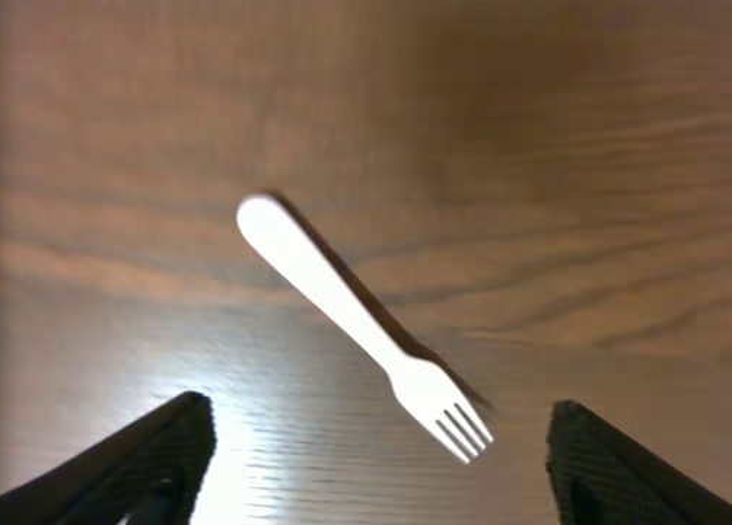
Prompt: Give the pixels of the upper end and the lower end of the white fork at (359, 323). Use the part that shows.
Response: (243, 200) and (482, 452)

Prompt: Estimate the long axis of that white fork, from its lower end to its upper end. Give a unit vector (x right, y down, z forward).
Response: x=-0.68, y=-0.73, z=-0.05

